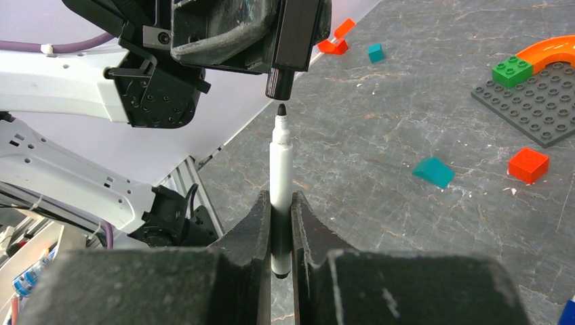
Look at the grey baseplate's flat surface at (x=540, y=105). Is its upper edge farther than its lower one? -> yes
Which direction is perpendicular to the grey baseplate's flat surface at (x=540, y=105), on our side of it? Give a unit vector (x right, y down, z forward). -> (-0.51, -0.56, -0.65)
